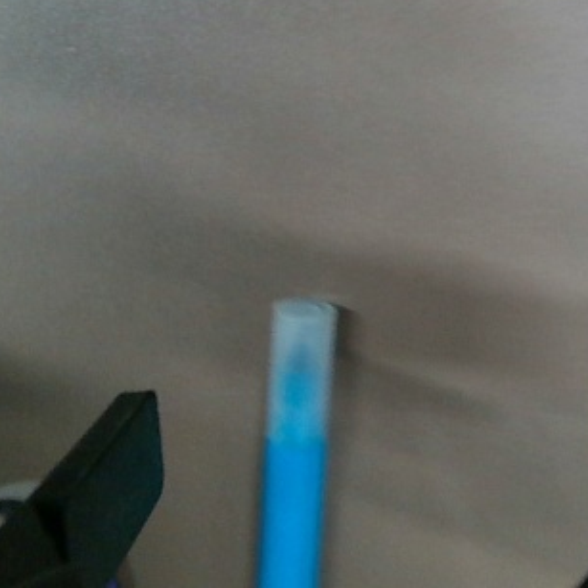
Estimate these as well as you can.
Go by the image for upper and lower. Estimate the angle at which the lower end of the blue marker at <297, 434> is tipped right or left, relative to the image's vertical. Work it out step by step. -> Ends: lower <284, 587>; upper <309, 300>
Result: Left by 5°.
